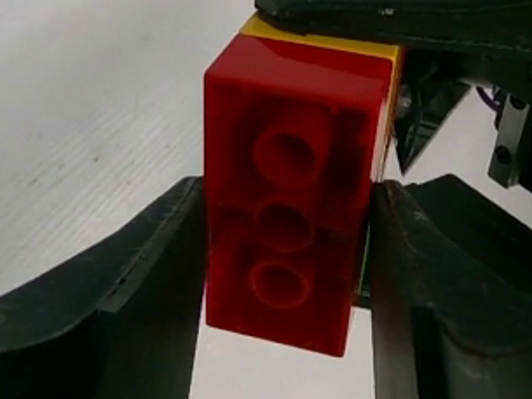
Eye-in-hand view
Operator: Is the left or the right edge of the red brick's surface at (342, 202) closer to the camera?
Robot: Right.
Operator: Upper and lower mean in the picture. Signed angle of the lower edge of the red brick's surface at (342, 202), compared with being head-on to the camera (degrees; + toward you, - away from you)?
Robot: -34
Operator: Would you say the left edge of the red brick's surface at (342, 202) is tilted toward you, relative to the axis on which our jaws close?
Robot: No.
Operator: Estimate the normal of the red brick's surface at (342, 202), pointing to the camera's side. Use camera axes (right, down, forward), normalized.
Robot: [-0.23, 0.55, -0.80]
